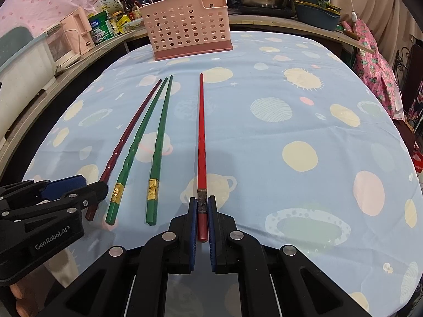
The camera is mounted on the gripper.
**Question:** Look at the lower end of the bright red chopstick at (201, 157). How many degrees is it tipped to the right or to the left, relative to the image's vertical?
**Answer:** 0 degrees.

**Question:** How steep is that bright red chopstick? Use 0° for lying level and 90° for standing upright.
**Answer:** 1 degree.

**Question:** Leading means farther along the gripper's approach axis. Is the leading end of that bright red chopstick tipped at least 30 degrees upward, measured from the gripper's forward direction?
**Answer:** Yes.

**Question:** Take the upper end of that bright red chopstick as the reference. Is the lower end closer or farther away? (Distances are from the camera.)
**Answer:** Closer.

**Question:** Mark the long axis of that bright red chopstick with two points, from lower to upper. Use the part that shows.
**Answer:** (202, 242) and (201, 73)

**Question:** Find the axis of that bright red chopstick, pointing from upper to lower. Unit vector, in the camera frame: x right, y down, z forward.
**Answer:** [0.04, 0.79, -0.61]

